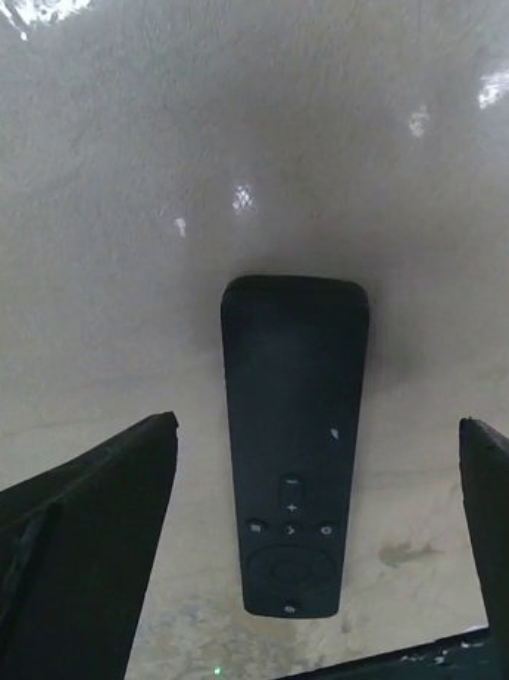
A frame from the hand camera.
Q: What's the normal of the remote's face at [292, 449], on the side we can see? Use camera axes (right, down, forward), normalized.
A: (-0.15, 0.58, -0.80)
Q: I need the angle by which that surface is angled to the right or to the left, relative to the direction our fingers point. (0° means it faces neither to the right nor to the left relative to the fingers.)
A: 2° to the left
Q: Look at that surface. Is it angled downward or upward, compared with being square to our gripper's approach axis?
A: upward
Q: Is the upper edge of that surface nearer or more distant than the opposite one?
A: nearer
